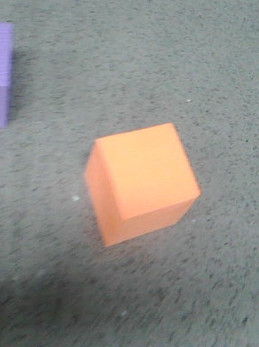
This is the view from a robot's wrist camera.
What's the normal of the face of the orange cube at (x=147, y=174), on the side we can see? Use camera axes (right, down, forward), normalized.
x=0.25, y=-0.40, z=-0.88
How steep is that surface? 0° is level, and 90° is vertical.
1°
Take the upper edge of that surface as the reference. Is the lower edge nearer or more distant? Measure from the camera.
nearer
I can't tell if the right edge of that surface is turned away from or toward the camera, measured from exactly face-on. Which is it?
away
